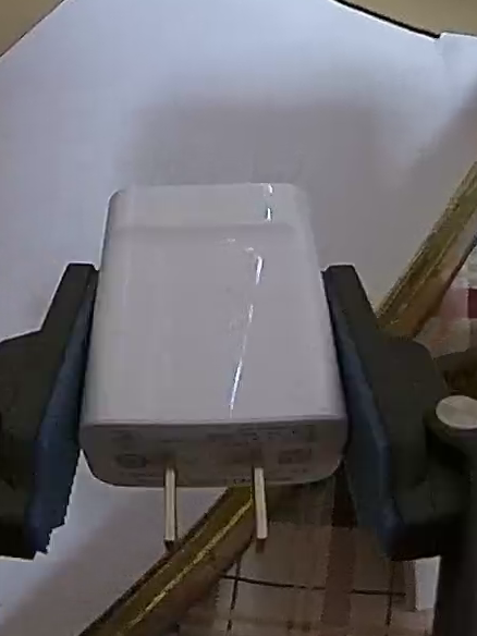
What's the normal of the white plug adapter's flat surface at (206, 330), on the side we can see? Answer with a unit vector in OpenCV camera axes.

[0.02, -0.61, -0.79]

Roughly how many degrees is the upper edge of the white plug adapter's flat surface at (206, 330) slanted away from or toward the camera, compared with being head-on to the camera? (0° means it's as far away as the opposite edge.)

36° away

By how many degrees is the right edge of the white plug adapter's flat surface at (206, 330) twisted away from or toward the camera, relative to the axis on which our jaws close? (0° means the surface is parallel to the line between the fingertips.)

1° toward

